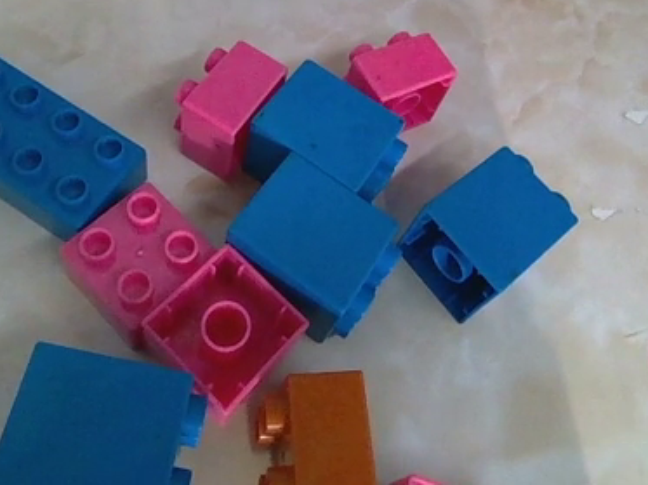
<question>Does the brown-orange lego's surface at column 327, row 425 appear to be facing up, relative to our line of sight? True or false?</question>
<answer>true</answer>
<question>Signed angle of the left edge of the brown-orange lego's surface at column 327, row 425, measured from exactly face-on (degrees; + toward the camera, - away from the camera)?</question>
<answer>10</answer>
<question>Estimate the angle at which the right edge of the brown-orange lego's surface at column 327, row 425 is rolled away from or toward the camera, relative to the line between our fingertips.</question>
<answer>away by 9°</answer>
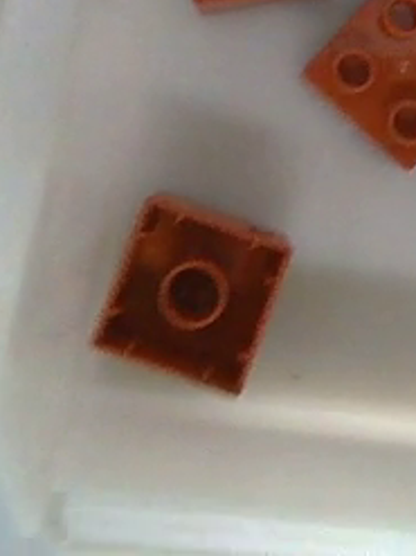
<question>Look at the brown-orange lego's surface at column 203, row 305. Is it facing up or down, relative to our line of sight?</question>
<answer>down</answer>
